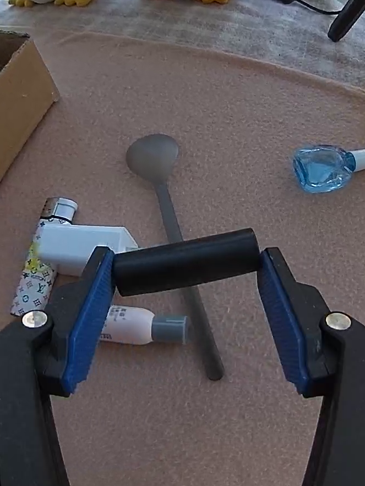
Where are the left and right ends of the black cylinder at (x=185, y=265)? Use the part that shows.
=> (x=112, y=278) and (x=259, y=248)
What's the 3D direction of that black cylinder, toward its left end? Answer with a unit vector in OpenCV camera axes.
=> x=-0.98, y=0.21, z=0.05
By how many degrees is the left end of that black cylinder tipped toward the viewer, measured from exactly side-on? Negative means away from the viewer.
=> -3
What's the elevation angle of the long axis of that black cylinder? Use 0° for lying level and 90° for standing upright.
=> 0°
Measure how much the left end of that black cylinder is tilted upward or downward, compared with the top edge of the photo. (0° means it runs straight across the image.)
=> Downward by 12°
